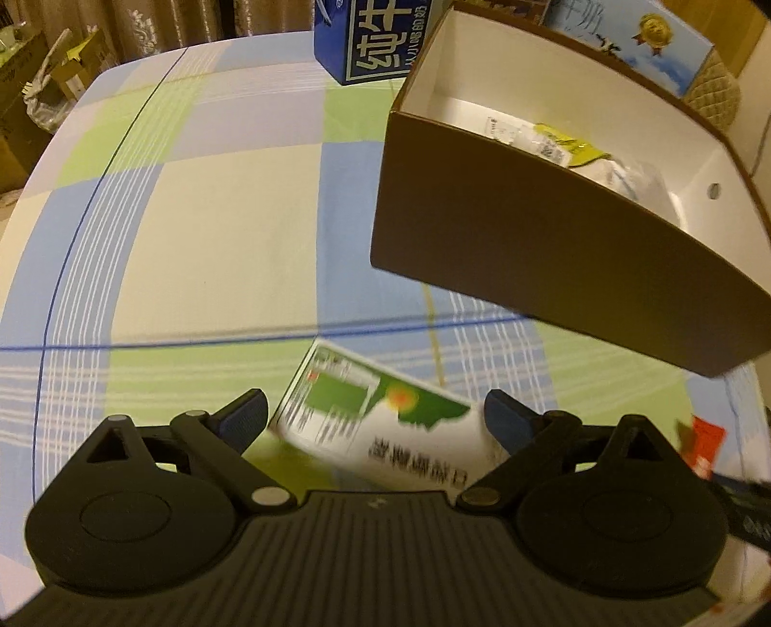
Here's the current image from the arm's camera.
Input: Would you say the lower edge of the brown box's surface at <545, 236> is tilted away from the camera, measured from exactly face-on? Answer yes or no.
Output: Yes
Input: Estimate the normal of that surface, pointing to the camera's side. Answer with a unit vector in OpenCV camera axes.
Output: x=-0.27, y=0.87, z=-0.41
